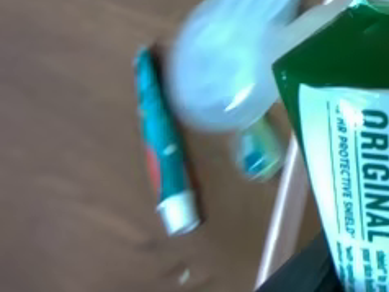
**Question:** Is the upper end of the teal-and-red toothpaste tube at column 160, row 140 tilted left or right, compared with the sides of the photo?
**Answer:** Left

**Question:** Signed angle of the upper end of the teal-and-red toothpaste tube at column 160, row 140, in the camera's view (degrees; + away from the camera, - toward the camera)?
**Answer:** 20

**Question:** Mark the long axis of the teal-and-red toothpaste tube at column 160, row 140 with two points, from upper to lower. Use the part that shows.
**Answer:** column 139, row 48 and column 183, row 233

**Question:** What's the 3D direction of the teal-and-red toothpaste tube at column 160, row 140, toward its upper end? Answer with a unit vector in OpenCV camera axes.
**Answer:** x=-0.25, y=-0.92, z=0.32

